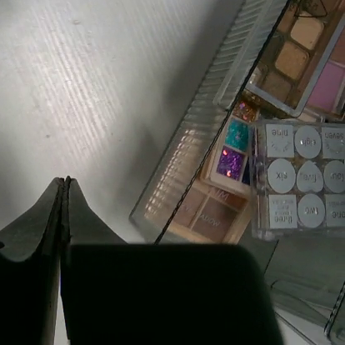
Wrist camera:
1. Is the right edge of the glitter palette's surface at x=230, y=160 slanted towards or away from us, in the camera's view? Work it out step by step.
Normal (right, down, forward): (0.54, 0.01, -0.84)
Result: away from us
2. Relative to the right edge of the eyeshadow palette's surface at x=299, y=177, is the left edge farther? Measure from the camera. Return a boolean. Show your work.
Normal (right, down, forward): (0.48, -0.02, -0.88)
Result: false
